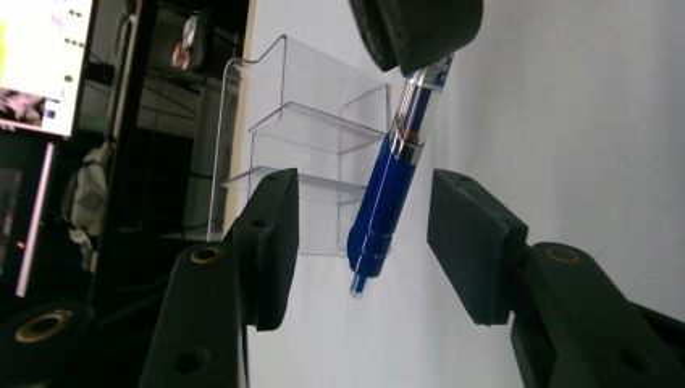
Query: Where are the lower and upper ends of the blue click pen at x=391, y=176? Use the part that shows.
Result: x=353, y=295 and x=431, y=50
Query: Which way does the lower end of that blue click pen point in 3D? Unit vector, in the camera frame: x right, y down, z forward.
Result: x=-0.26, y=0.92, z=0.29
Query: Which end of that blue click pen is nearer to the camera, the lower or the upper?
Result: the upper end
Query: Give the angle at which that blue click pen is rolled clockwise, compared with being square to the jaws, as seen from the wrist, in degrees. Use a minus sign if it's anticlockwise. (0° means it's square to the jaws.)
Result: 15
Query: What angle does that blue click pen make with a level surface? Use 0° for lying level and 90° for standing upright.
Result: 6°
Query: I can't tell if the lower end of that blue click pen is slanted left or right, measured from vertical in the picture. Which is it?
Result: left
